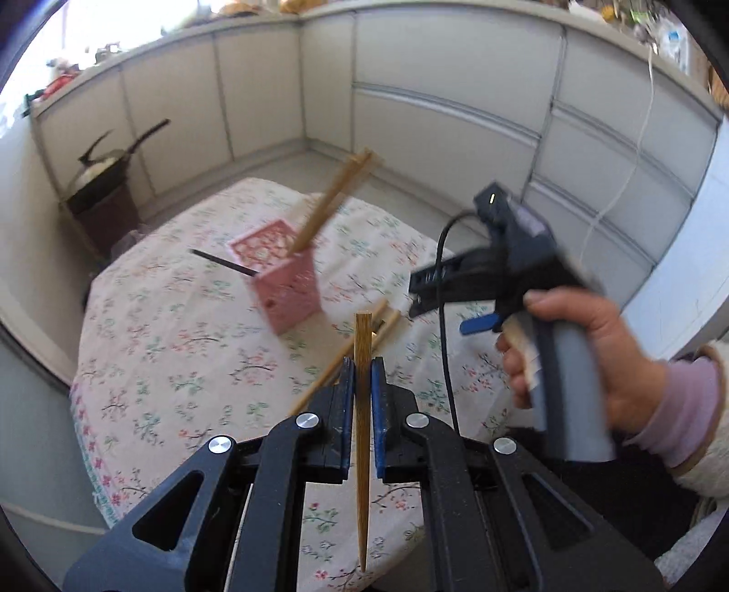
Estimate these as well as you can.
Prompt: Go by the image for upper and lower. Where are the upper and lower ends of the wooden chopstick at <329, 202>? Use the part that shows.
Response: <371, 150> and <290, 257>

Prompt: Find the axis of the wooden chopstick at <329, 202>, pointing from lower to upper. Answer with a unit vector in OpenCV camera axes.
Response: (0.58, -0.48, -0.66)

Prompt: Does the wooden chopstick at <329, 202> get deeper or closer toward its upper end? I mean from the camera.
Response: Closer.

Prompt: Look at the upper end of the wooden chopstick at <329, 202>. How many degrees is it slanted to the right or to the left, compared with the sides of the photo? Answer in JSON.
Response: {"direction": "right", "degrees": 37}

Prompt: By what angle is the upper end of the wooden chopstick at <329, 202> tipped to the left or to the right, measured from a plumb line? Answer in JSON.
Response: {"direction": "right", "degrees": 33}

